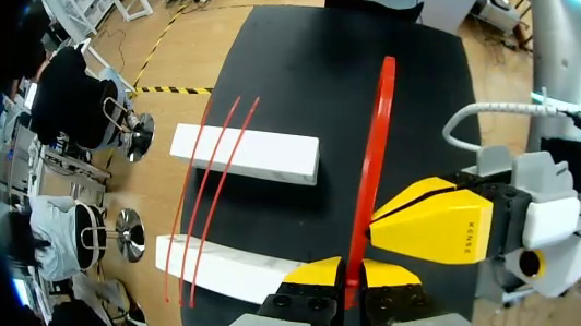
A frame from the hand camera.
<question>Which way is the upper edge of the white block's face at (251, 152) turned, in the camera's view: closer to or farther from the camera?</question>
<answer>Farther.</answer>
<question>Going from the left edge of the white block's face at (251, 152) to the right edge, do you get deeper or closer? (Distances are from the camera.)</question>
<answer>Closer.</answer>
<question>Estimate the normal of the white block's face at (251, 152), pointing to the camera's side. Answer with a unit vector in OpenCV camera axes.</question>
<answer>(-0.14, -0.24, -0.96)</answer>
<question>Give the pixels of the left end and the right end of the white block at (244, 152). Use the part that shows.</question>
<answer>(171, 142) and (319, 162)</answer>
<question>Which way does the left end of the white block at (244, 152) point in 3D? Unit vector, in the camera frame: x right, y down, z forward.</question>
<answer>(-0.98, -0.13, 0.16)</answer>
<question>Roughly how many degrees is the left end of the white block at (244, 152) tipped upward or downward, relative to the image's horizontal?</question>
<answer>Up by 8°.</answer>
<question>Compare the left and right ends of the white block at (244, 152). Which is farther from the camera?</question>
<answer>Left.</answer>
